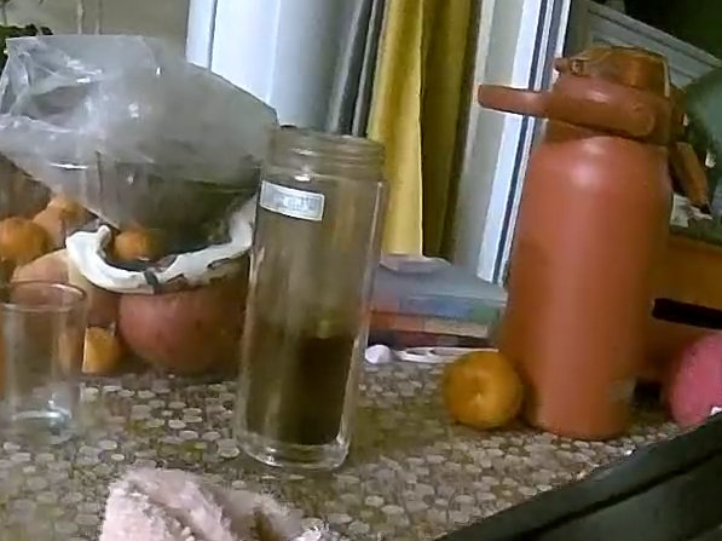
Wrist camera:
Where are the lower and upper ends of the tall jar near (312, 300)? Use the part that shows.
(291, 470) and (331, 131)

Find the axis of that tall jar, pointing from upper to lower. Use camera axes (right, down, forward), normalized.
x=-0.14, y=0.95, z=0.28

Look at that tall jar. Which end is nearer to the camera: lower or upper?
upper

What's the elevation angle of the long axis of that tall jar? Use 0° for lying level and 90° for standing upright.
87 deg

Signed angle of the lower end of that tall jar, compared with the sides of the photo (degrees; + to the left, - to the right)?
7

